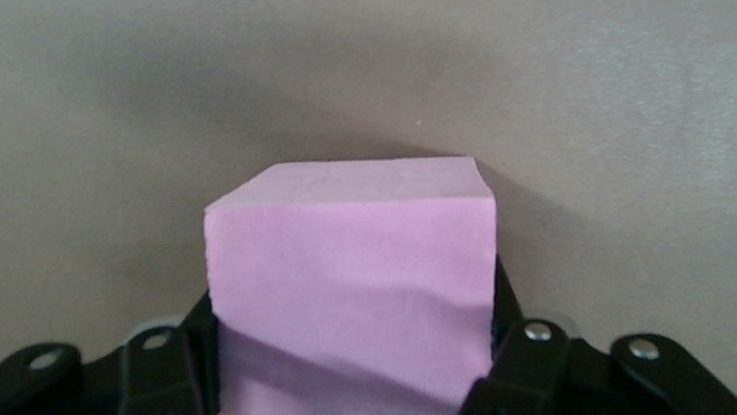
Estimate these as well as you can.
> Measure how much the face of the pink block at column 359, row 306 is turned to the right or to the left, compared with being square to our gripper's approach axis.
Left by 4°.
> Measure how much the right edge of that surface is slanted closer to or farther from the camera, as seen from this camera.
Closer by 9°.
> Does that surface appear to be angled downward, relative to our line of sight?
Yes.
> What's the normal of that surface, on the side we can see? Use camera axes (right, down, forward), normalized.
[-0.13, 0.28, -0.95]
